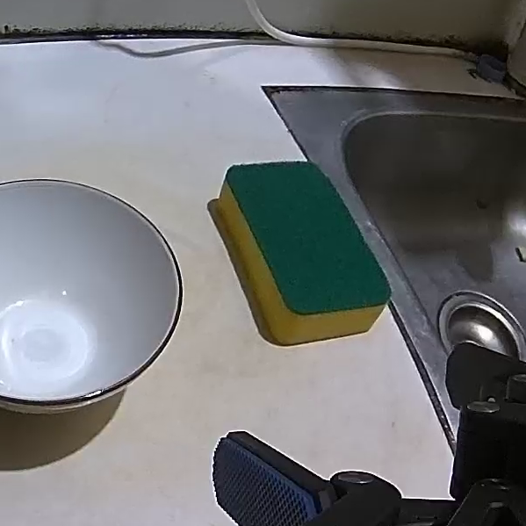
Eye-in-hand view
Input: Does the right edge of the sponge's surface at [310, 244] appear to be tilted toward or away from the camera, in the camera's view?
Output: Away.
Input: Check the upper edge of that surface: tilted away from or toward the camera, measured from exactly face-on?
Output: Away.
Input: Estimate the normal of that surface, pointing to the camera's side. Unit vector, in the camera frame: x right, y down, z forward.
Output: (0.26, -0.63, -0.73)
